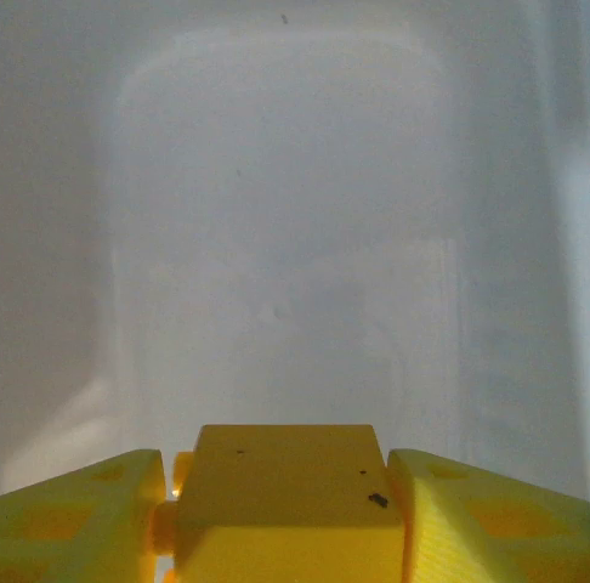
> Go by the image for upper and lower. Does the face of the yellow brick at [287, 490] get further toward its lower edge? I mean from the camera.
no
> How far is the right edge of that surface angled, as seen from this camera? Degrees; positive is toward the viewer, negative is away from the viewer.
0
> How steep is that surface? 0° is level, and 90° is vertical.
70°
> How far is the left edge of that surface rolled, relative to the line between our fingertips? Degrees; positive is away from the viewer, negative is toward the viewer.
0
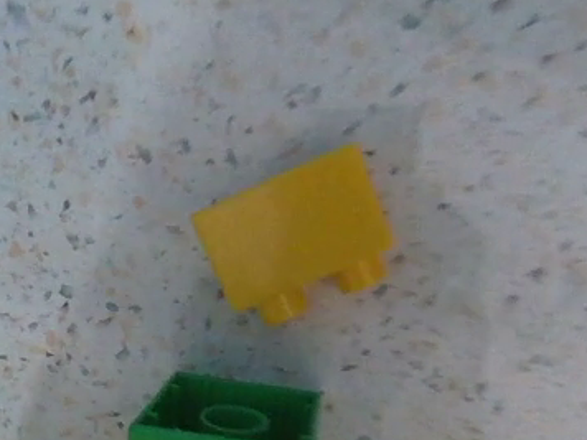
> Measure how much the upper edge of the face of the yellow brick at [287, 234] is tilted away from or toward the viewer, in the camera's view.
5° toward
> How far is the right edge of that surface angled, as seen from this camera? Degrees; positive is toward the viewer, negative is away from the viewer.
5
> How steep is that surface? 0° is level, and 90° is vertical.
1°
